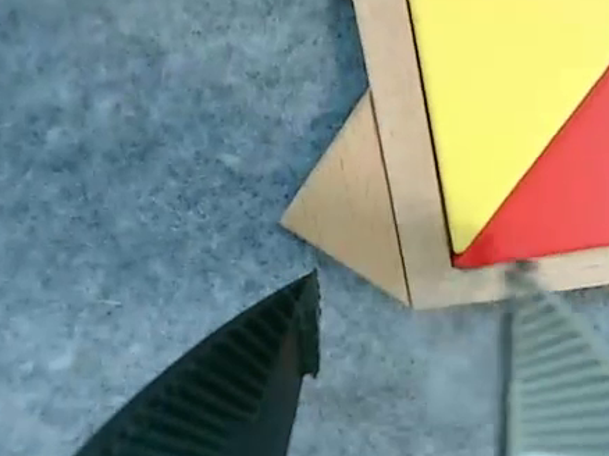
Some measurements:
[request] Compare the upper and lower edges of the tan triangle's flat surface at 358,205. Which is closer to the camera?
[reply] Upper
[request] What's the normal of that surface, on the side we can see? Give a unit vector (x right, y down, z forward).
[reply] [-0.16, 0.38, -0.91]
